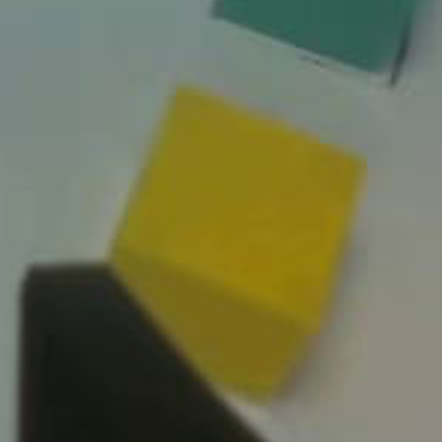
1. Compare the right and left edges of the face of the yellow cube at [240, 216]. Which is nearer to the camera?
the left edge
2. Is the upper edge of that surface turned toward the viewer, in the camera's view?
no
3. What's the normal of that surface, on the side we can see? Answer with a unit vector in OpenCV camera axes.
(0.24, -0.44, -0.87)
